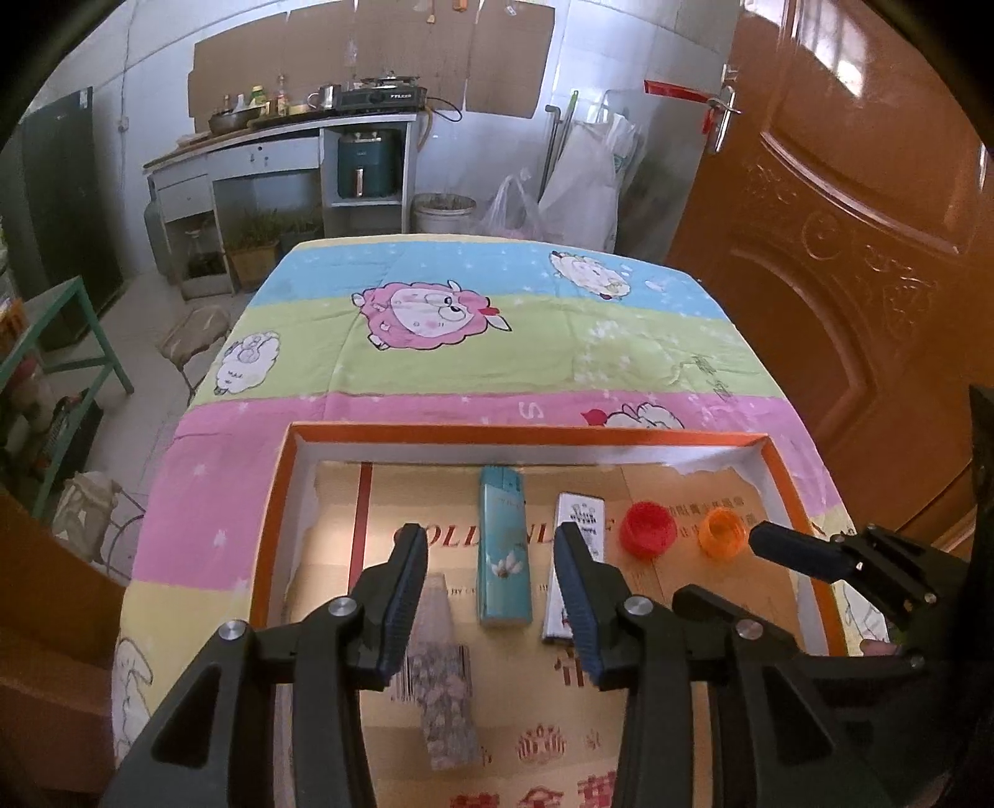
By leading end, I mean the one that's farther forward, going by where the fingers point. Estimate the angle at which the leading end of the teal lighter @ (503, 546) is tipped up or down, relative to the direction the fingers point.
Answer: 33° up
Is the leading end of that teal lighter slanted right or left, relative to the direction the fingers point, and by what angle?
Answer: 0°
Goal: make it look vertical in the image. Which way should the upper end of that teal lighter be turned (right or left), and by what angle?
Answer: turn it 1° right
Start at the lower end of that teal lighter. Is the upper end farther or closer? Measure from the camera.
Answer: farther
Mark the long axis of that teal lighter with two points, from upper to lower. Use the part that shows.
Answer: (502, 466) and (504, 625)
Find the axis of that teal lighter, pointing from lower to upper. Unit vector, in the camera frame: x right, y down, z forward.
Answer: (0.00, -0.70, 0.72)
